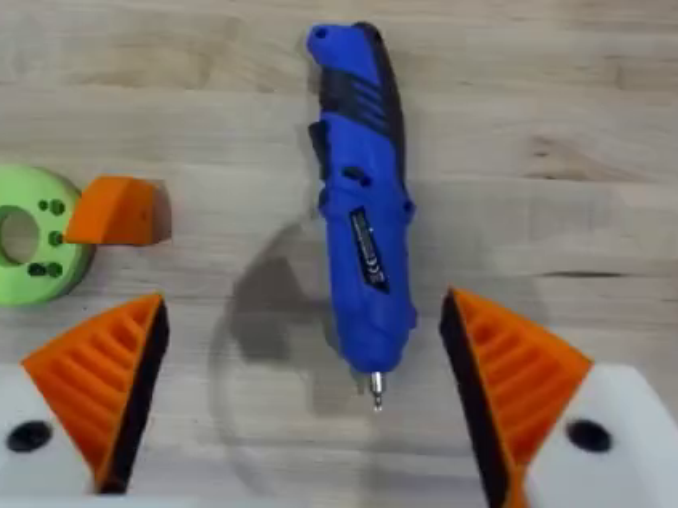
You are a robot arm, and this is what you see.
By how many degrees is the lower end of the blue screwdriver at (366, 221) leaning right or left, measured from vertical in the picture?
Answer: right by 4 deg
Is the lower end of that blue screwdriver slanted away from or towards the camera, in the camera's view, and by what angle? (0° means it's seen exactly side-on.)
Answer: towards the camera by 6 deg
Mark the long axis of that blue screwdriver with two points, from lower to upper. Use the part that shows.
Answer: (379, 410) and (351, 20)
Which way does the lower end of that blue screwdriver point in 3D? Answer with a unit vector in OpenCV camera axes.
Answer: (0.07, 1.00, -0.04)
